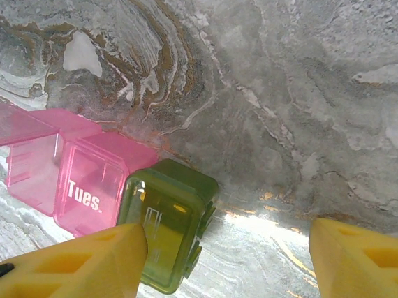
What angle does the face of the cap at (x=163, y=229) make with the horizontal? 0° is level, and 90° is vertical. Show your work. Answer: Normal (right, down, forward): (-0.32, 0.26, -0.91)
Up: (-0.40, 0.24, -0.89)
Result: 5 deg
